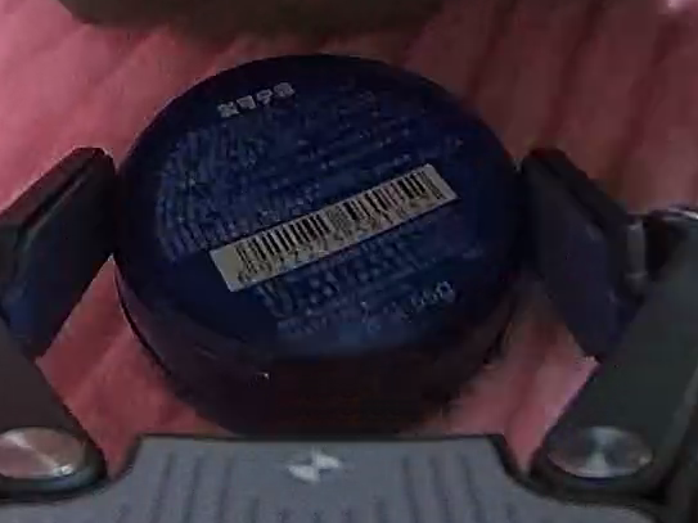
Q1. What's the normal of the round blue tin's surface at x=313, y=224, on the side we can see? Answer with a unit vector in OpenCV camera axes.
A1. x=0.01, y=-0.42, z=-0.91

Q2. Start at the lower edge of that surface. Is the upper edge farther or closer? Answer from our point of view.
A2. farther

